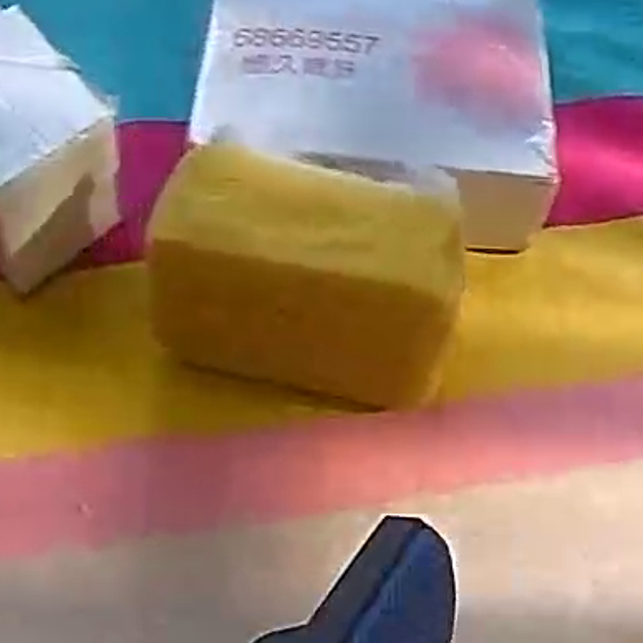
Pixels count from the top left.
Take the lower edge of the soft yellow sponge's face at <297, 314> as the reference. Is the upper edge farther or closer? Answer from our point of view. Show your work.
Normal (right, down, forward): x=-0.18, y=0.81, z=-0.56
Result: Closer
